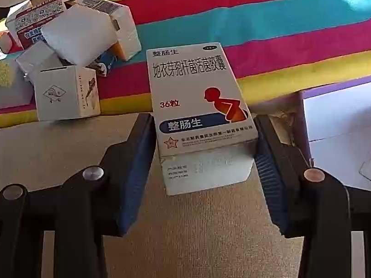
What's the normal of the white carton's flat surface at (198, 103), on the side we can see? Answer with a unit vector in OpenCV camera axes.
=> x=0.02, y=-0.50, z=-0.86
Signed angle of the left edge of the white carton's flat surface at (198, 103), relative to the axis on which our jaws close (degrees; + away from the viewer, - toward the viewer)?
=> -4
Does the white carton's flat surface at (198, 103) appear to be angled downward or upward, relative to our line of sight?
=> up
